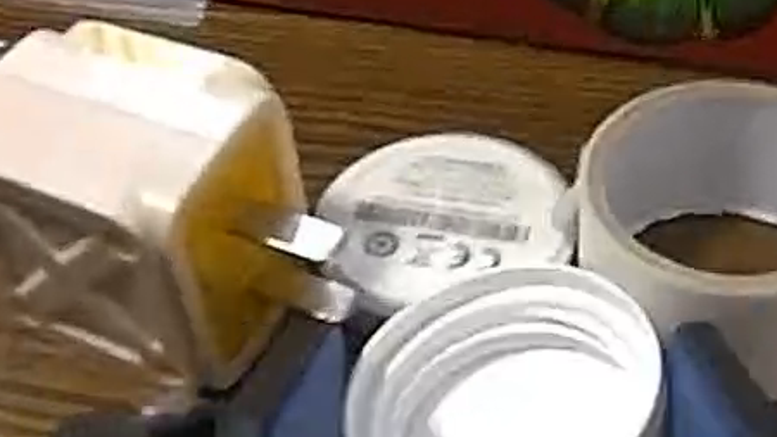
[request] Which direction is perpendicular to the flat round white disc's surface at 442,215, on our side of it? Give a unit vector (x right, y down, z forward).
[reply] [-0.09, -0.78, -0.62]
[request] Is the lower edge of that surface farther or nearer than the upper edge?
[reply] nearer
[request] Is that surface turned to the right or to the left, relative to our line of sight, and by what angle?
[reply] 6° to the left
